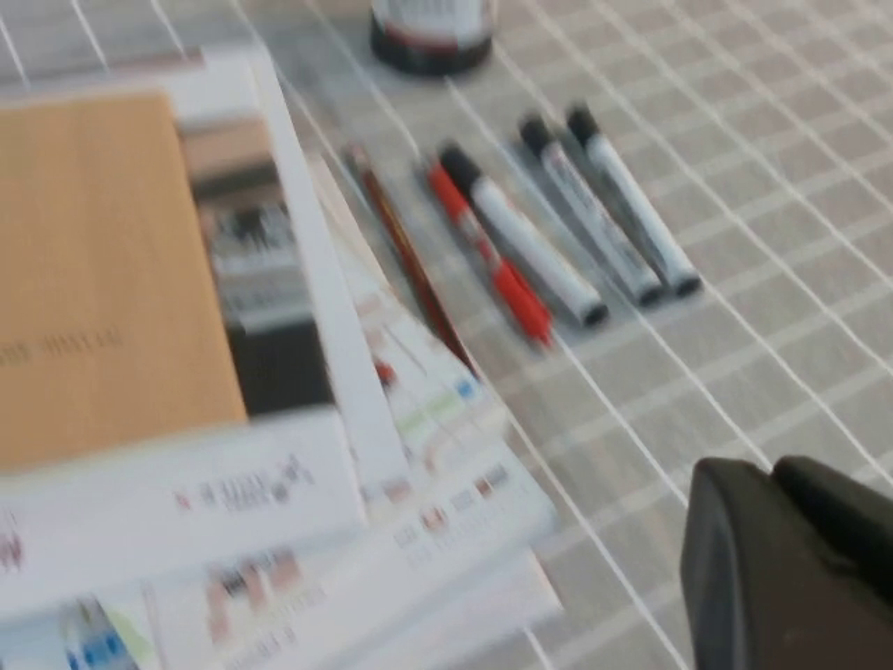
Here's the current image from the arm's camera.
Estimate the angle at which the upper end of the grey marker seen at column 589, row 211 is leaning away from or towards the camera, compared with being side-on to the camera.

Away from the camera by 34 deg

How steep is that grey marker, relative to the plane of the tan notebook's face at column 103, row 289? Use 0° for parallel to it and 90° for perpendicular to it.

2 deg

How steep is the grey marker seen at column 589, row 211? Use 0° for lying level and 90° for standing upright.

1 deg

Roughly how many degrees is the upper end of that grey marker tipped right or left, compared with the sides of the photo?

Left by 35 deg

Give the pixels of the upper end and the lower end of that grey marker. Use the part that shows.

column 525, row 119 and column 653, row 302

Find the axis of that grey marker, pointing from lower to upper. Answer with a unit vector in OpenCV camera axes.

[-0.39, -0.76, 0.52]

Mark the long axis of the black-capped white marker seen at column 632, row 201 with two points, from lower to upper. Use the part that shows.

column 690, row 294 and column 573, row 106

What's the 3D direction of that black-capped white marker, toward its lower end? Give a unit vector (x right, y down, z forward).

[0.33, 0.79, -0.52]

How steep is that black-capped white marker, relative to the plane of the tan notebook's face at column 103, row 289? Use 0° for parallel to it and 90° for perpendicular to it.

0 deg

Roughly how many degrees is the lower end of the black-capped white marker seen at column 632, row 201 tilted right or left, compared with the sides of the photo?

Right by 32 deg

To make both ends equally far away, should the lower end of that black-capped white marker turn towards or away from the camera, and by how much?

Turn it away from the camera by 34 deg

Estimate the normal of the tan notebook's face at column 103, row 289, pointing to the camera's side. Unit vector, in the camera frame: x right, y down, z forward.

[0.15, -0.58, -0.80]

